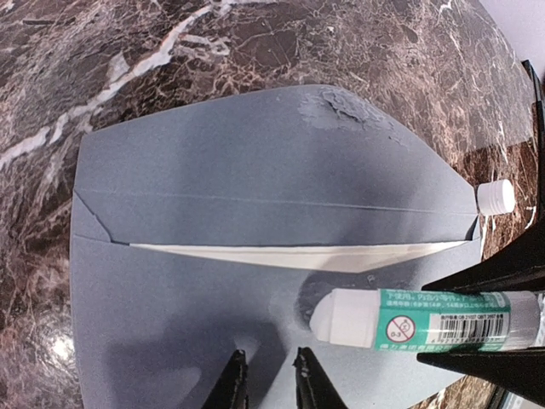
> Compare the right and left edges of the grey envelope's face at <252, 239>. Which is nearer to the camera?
left
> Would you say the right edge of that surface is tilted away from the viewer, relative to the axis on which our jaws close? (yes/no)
yes
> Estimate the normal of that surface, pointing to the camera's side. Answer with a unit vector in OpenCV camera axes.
x=0.38, y=-0.14, z=-0.91
